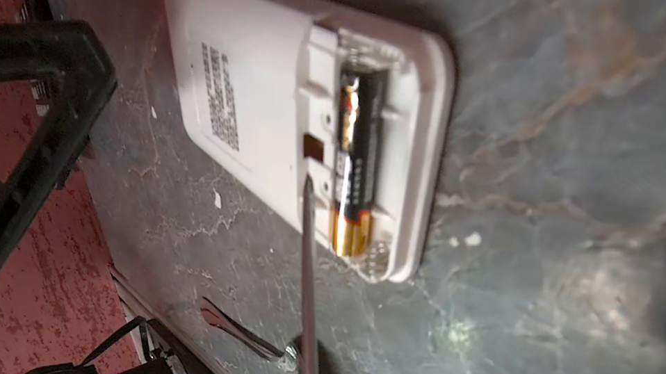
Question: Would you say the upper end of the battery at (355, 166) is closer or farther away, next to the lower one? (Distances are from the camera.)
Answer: Closer

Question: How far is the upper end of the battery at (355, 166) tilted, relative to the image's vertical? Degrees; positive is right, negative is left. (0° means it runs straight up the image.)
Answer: 4

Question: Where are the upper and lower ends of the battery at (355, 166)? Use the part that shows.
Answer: (362, 59) and (349, 258)

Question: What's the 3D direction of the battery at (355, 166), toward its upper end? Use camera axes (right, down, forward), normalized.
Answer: [0.02, -0.92, -0.39]

